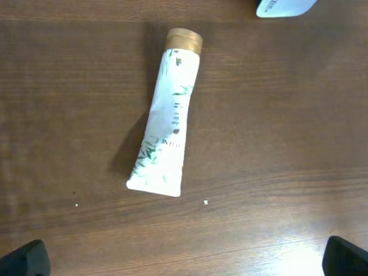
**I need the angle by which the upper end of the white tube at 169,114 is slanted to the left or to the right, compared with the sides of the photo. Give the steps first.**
Ends: upper 185,29; lower 153,193
Result: 11 degrees to the right

